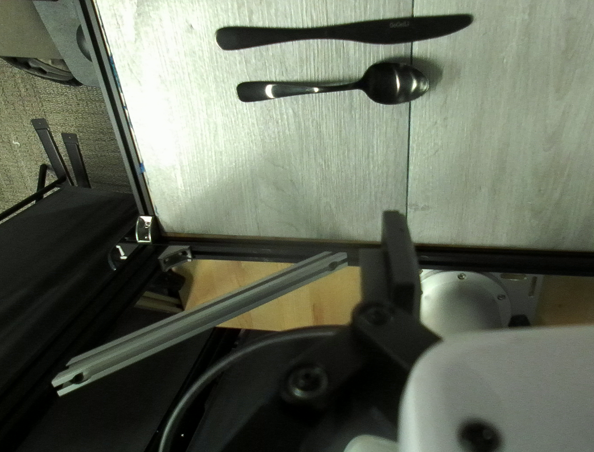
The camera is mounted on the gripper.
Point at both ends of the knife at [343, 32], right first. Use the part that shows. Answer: [471, 26] and [216, 38]
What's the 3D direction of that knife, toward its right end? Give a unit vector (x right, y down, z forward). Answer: x=0.96, y=0.02, z=-0.27
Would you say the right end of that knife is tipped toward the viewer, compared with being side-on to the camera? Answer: Yes
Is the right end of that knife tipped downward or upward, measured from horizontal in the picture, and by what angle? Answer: Up by 3 degrees
